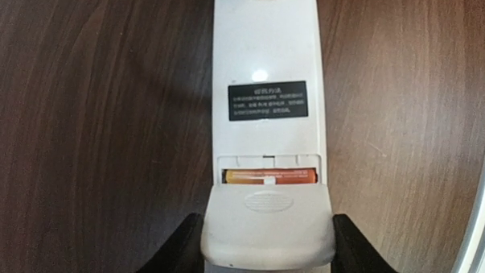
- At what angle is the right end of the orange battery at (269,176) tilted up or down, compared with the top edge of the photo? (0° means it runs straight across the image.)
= 0 degrees
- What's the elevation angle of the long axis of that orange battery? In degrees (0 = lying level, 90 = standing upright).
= 0 degrees
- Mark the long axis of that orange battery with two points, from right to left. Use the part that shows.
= (316,175) and (223,176)
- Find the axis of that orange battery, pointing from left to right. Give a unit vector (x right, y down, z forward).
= x=0.99, y=0.00, z=-0.16
